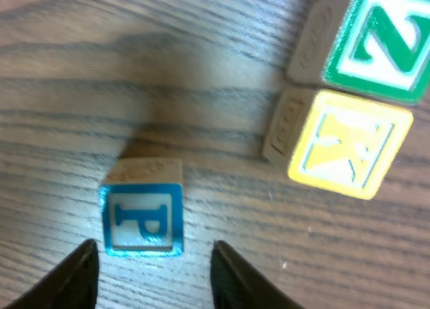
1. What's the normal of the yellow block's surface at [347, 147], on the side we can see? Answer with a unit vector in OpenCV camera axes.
[0.13, 0.27, -0.95]
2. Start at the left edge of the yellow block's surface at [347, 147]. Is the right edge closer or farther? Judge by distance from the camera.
farther
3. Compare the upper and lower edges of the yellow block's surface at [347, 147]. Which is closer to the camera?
the upper edge
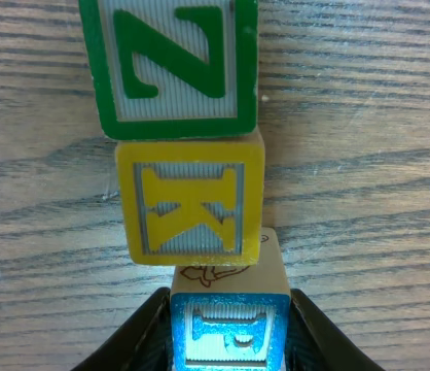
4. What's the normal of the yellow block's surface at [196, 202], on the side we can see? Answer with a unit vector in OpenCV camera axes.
[-0.01, 0.41, -0.91]
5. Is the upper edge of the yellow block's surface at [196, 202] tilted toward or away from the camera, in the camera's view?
toward the camera
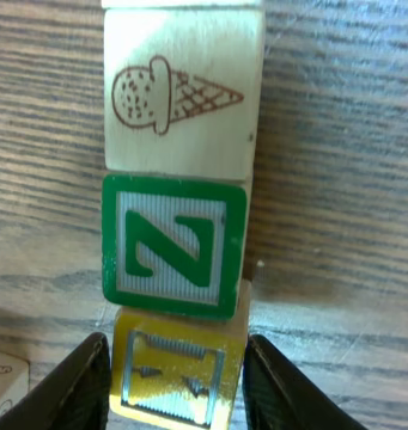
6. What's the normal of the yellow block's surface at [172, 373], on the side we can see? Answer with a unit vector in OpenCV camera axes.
[-0.14, 0.26, -0.95]
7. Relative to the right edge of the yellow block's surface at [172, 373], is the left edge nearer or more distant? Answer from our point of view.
more distant
